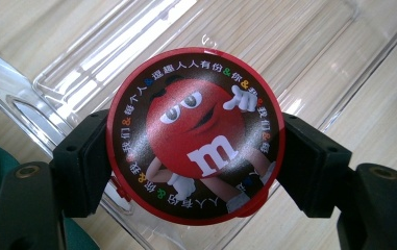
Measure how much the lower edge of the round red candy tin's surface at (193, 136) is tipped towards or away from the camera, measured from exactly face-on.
Towards by 2°.
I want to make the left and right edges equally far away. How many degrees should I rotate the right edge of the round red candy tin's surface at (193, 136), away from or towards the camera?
Turn it towards the camera by 6°.
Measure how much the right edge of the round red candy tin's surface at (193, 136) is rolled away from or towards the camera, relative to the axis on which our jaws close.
Away by 1°.
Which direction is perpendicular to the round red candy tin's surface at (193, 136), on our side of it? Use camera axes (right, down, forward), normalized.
(0.12, -0.09, -0.99)
